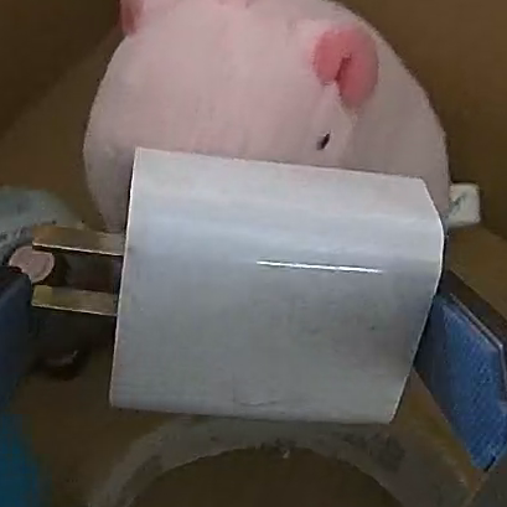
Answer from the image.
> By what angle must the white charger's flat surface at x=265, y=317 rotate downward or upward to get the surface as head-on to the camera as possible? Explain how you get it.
Normal (right, down, forward): (-0.02, 0.41, -0.91)
Result: Turn it up by 28°.
